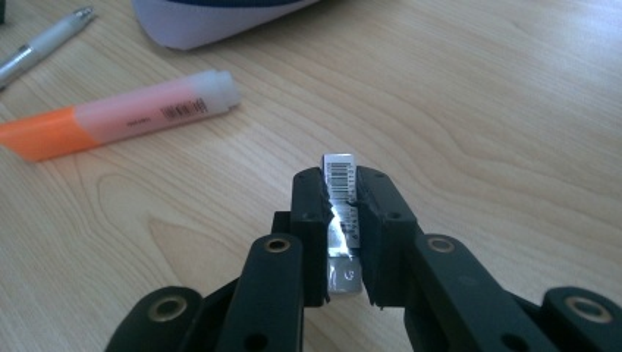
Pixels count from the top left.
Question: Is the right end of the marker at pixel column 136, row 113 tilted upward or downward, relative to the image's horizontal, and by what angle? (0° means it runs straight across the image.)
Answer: Upward by 15 degrees.

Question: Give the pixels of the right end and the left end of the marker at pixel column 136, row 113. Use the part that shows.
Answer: column 237, row 86 and column 3, row 148

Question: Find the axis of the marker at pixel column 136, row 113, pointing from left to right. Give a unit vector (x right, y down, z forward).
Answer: [0.96, -0.28, 0.06]

